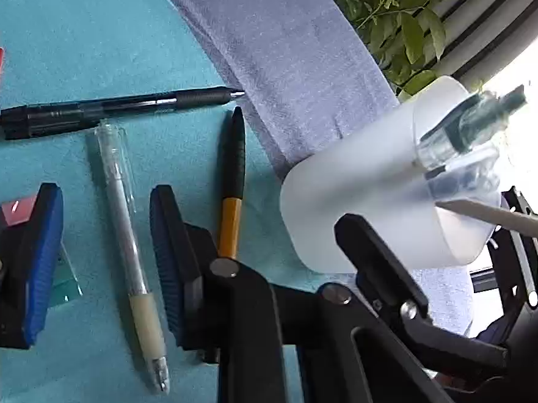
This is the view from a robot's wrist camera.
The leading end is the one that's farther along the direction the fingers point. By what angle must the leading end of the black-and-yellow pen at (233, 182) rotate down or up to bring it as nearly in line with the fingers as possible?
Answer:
turn it down by 44 degrees
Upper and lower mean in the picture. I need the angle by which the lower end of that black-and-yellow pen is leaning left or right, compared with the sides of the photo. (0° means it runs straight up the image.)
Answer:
left by 4 degrees
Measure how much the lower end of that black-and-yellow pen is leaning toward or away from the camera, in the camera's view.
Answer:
toward the camera by 22 degrees
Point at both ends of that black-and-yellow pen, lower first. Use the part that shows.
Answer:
(226, 258) and (236, 106)
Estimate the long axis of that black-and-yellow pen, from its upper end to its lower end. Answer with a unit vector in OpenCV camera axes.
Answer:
(-0.01, 0.95, -0.31)
